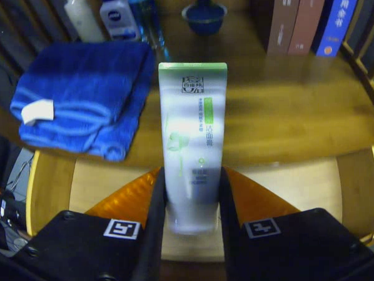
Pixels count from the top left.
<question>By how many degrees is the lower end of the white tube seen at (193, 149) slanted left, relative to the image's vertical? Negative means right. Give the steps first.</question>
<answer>Ends: lower (191, 235); upper (195, 62)
Result: 1</answer>
